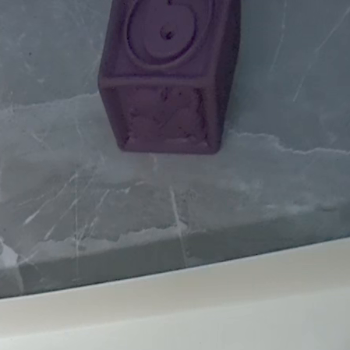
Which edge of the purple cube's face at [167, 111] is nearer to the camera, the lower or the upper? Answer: upper
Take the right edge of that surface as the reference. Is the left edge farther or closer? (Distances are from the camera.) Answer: farther
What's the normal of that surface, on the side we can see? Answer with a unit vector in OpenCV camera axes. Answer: (-0.17, 0.88, -0.45)
